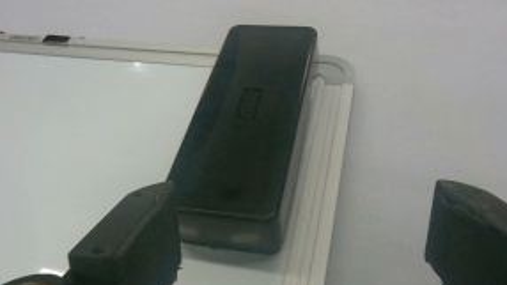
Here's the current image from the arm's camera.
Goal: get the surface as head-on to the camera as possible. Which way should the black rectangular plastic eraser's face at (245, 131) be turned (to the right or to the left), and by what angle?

Turn it 9° right

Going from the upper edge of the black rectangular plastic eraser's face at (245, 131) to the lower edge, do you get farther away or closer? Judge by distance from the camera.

Closer

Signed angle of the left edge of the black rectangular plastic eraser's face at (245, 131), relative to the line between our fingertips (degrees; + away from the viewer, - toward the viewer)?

4

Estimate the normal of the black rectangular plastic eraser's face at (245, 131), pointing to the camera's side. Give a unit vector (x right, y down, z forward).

x=-0.10, y=-0.66, z=-0.74

